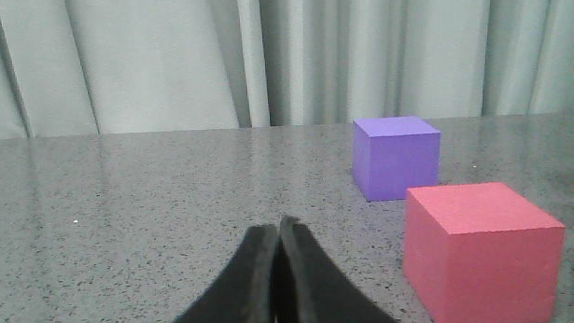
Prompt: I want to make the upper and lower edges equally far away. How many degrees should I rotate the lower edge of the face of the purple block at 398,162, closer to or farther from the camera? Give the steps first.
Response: Normal (right, down, forward): (0.09, 0.33, -0.94)
Result: turn it 21 degrees closer to the camera

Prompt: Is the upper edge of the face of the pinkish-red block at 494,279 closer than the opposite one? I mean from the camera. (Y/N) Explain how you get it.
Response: Normal (right, down, forward): (0.07, 0.33, -0.94)
Result: Y

